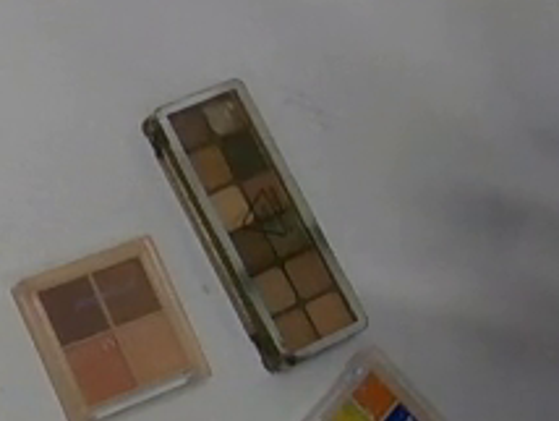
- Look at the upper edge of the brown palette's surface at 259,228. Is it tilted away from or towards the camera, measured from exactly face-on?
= away
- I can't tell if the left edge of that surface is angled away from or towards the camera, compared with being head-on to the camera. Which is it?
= towards
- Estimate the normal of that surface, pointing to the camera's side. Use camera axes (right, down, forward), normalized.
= x=0.54, y=-0.36, z=-0.76
